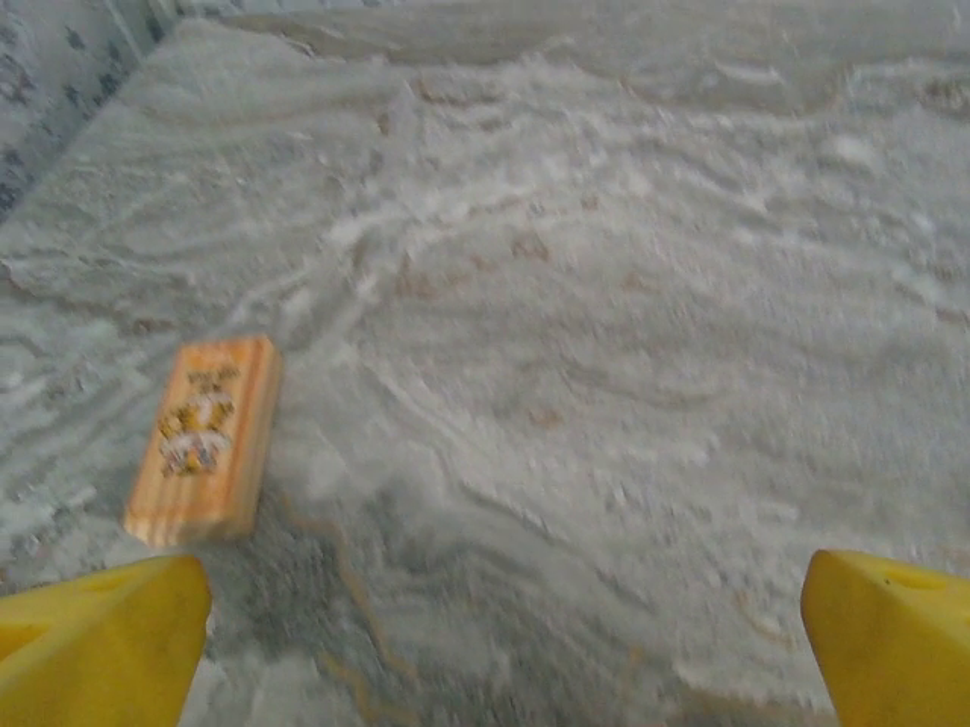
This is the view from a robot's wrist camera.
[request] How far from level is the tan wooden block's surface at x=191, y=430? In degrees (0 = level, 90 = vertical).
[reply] 2°
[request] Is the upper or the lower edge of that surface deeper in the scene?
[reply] upper
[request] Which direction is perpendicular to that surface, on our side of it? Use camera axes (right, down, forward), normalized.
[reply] (-0.07, -0.59, -0.80)
